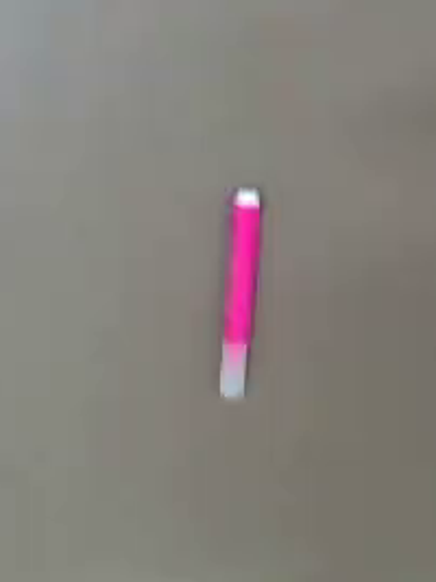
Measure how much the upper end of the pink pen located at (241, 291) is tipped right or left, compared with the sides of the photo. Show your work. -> Ends: upper (250, 188); lower (231, 398)
Result: 5 deg right.
